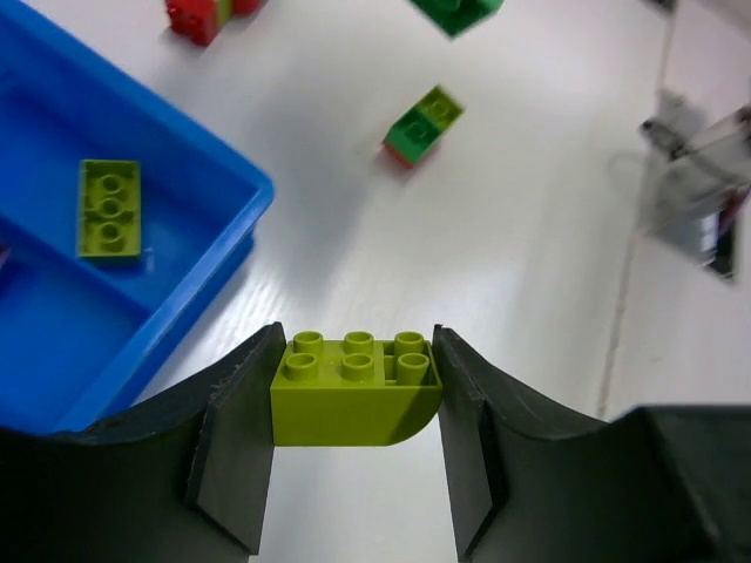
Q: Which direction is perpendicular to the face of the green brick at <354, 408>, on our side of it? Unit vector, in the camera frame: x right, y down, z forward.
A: (0.02, 0.34, -0.94)
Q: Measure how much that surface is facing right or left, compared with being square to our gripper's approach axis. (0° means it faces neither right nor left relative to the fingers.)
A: 2° right
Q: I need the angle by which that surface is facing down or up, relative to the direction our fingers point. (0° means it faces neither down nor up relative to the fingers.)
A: 30° up
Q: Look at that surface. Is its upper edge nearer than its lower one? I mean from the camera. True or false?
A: True
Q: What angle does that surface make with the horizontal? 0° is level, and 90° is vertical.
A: 40°
